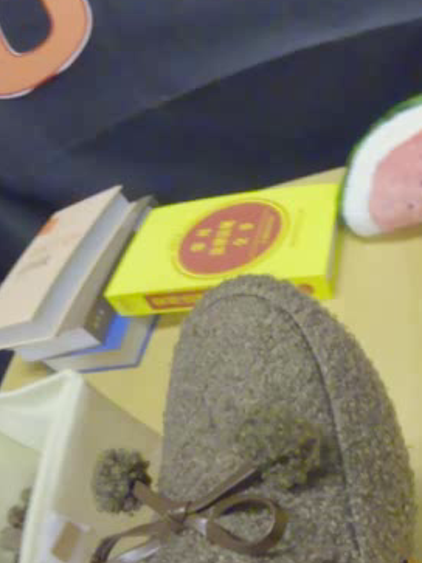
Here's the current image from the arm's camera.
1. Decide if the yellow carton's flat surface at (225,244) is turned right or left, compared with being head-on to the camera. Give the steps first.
Normal (right, down, forward): [-0.36, -0.67, -0.65]
Result: left
